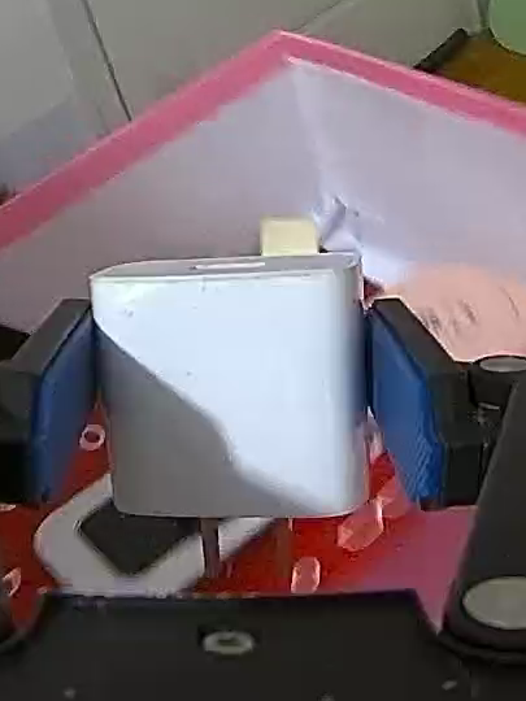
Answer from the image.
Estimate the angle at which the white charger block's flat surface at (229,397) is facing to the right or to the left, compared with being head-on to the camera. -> 9 deg to the left.
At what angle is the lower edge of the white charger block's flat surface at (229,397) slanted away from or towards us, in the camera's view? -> 16 deg away from us.
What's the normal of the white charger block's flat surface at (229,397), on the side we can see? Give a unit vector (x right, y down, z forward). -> [-0.11, 0.22, -0.97]
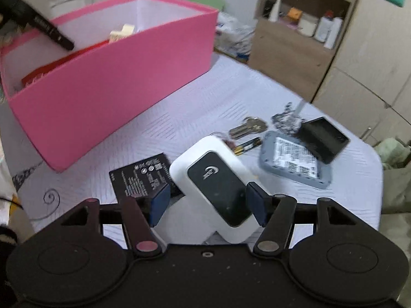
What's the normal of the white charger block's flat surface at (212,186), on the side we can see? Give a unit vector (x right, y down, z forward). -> [0.01, -0.29, -0.96]
